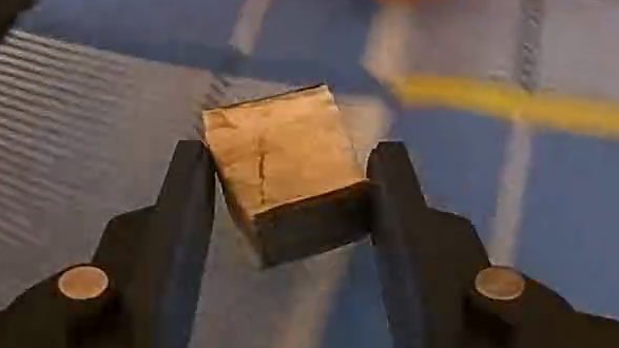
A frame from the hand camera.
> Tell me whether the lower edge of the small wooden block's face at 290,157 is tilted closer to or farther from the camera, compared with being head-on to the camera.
closer to the camera
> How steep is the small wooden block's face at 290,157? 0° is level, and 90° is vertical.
15°
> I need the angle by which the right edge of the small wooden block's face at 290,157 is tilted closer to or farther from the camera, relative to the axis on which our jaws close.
2° closer to the camera
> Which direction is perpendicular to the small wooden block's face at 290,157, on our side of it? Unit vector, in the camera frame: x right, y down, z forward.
(-0.01, -0.48, -0.88)
